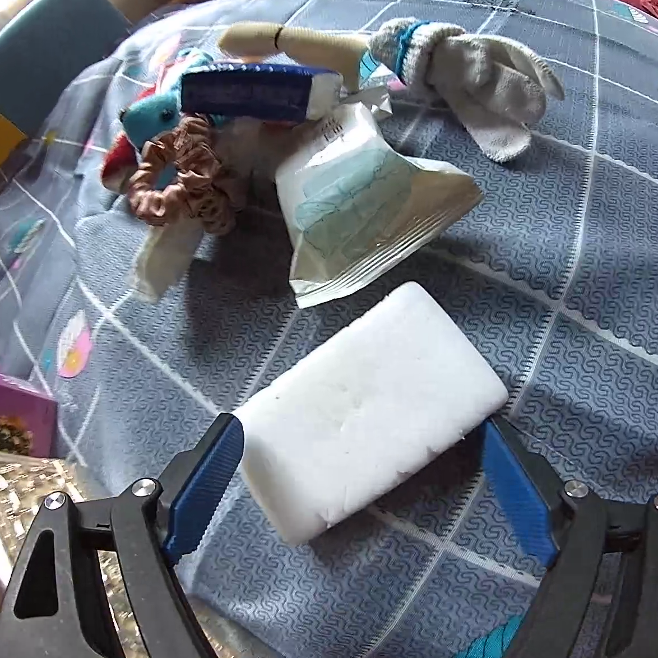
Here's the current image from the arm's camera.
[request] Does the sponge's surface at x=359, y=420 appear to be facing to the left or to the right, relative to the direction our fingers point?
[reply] to the left
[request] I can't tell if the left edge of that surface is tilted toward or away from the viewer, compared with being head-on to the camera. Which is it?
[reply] away from the viewer
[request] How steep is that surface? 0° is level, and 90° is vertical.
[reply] 4 degrees
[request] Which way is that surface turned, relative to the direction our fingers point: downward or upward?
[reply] upward
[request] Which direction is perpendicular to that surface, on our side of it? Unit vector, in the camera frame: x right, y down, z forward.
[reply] (-0.25, -0.24, -0.94)
